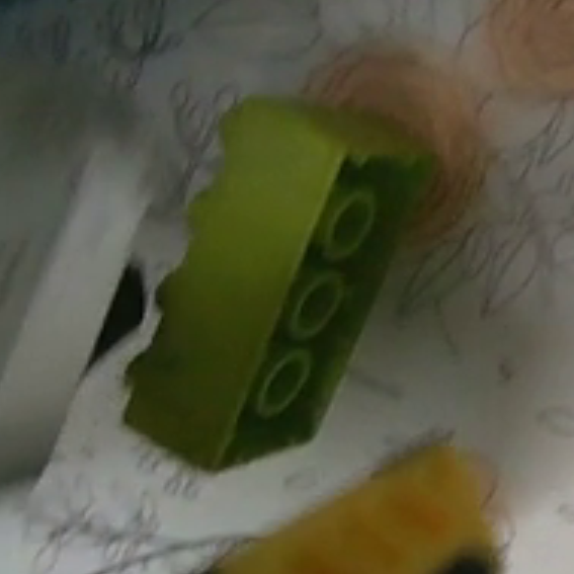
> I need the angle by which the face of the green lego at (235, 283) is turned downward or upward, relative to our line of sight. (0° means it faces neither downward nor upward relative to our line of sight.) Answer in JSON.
{"direction": "down", "degrees": 5}
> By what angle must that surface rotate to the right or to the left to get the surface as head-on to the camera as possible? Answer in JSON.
{"turn": "right", "degrees": 35}
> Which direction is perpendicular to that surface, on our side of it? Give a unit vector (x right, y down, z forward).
x=-0.55, y=0.07, z=-0.83
